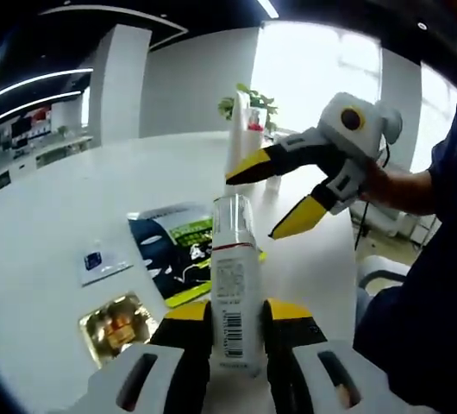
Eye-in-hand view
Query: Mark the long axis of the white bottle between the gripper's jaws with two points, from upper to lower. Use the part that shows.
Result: [231, 194] and [239, 376]
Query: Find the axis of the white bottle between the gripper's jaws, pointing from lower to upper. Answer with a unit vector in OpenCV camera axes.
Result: [-0.03, -0.83, 0.56]
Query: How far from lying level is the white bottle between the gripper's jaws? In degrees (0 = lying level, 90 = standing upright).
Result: 28 degrees.
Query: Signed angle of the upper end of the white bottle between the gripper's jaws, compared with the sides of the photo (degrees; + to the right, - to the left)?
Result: -3
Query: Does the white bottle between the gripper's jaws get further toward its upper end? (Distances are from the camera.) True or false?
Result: True.
